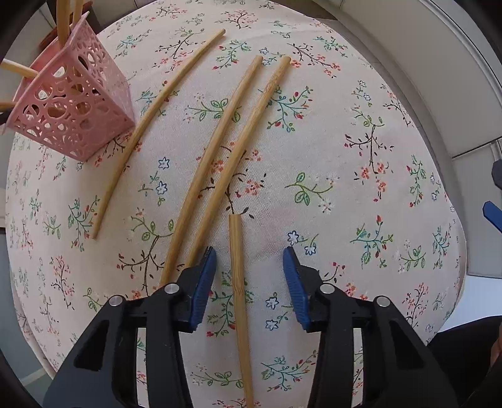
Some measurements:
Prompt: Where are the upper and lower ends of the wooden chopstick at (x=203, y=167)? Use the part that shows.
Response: (x=260, y=55) and (x=163, y=286)

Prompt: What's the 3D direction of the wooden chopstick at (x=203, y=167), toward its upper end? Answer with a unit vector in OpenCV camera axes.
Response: x=0.33, y=-0.94, z=0.11

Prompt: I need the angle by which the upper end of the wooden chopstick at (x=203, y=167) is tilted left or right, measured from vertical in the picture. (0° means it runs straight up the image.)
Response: 23° right

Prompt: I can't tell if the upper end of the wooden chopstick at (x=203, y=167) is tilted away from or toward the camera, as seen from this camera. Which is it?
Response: away

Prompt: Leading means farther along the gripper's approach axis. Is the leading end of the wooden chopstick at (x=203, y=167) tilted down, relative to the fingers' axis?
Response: no

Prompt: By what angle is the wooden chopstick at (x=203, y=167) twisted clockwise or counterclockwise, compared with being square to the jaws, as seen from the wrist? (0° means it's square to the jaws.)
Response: 21° clockwise

